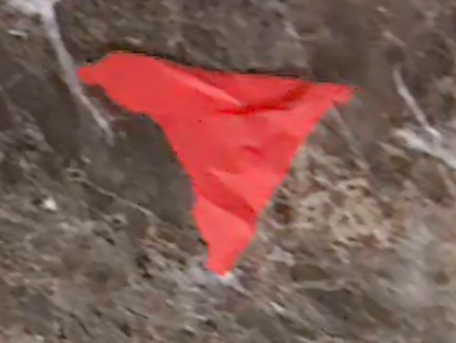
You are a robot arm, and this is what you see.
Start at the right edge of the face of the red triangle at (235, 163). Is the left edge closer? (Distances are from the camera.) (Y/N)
Y
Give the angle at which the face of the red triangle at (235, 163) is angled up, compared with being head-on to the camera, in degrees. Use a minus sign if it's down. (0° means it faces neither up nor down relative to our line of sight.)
3
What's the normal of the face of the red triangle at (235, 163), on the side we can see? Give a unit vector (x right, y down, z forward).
x=0.35, y=-0.04, z=-0.94
